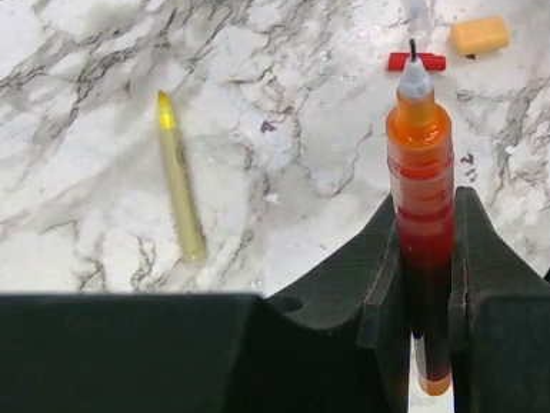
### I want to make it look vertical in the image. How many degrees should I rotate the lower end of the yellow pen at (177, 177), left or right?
Turn it left by 11°

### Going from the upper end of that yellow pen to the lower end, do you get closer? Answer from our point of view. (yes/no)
Yes

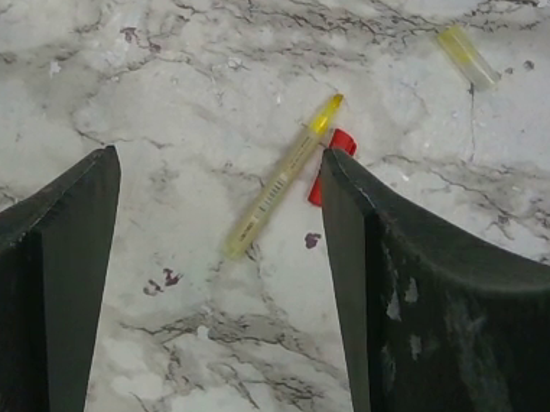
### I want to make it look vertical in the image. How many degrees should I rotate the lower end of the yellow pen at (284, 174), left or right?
Turn it right by 34°

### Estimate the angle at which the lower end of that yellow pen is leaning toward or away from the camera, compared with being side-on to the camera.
Away by 1°

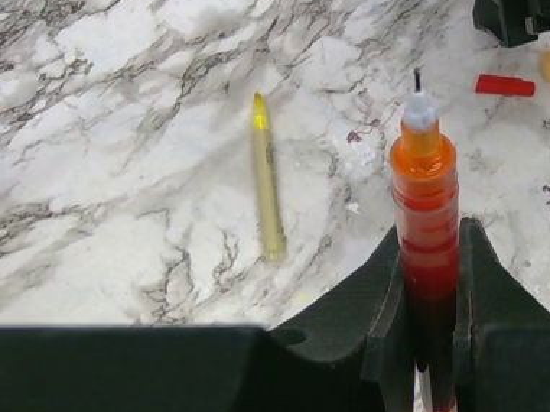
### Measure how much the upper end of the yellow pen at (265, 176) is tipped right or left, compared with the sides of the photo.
Left by 6°

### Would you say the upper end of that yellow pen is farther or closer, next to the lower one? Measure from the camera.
Farther

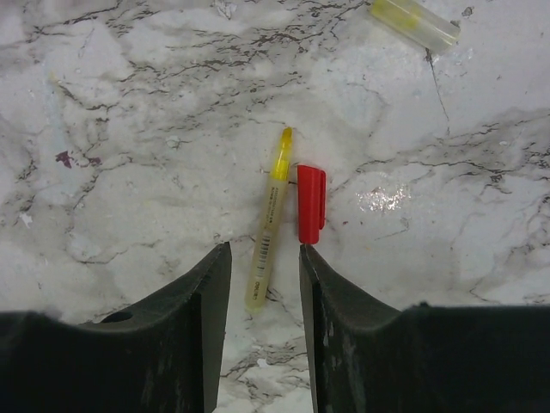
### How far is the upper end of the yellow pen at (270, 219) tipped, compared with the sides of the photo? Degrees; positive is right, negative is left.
11

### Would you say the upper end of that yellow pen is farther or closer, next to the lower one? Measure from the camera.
Closer

